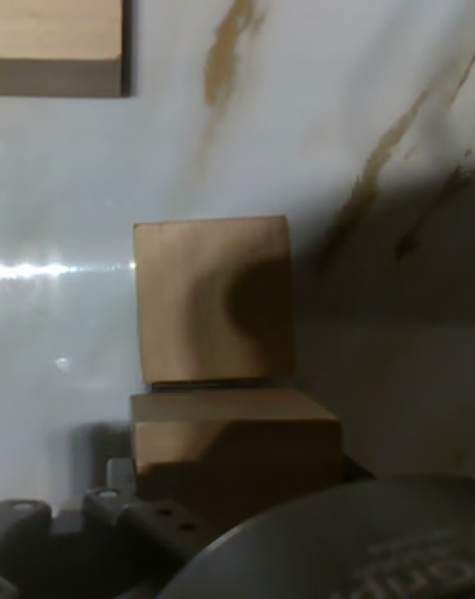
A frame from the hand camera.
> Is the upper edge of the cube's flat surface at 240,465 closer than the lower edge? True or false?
True.
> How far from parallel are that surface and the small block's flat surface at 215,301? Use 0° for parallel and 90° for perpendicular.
5°.
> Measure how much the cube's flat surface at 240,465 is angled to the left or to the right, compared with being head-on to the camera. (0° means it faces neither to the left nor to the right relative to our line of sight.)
To the right by 4°.
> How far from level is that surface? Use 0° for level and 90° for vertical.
6°.
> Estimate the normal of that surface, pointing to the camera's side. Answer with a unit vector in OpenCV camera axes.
[0.08, 0.07, -0.99]
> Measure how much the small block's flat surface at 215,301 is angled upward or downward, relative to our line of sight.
Downward by 1°.
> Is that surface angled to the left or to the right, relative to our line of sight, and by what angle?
To the right by 7°.
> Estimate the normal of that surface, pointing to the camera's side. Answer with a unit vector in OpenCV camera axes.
[0.15, 0.02, -0.99]
